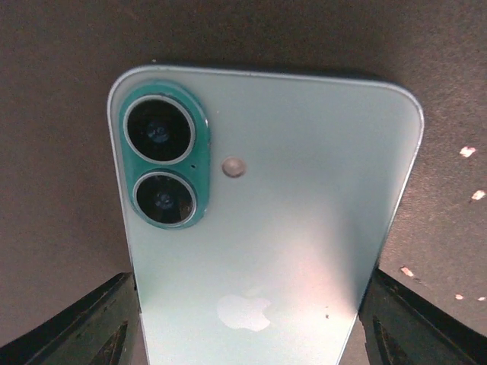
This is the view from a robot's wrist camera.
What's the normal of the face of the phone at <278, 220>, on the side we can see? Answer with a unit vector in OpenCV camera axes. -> x=-0.05, y=0.47, z=-0.88
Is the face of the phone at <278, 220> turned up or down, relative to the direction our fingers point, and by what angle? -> 2° down.
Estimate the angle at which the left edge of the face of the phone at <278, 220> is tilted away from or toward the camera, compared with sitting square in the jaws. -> 2° away.
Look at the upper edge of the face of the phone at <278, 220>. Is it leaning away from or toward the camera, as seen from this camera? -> Toward.
